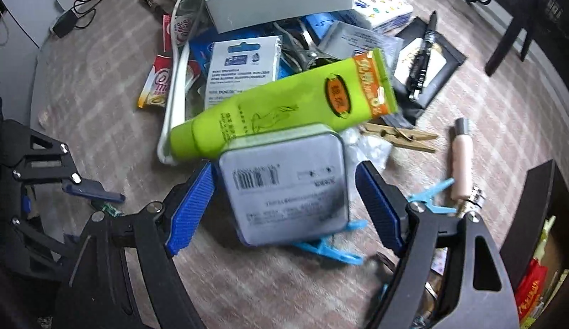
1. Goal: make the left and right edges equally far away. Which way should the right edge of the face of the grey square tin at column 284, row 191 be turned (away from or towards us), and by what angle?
turn it 4° towards us
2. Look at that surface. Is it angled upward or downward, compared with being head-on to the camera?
down
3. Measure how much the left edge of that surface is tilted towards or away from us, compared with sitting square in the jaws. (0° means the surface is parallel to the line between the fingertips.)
3° towards
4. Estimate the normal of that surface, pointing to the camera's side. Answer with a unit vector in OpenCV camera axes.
x=0.05, y=0.35, z=-0.93
